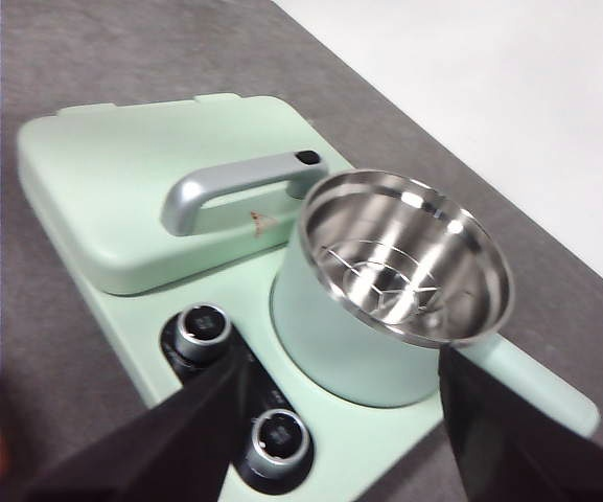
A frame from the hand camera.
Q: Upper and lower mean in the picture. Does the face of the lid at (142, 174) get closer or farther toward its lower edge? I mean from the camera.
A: closer
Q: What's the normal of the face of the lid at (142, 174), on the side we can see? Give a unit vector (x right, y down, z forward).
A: (0.27, -0.66, -0.70)
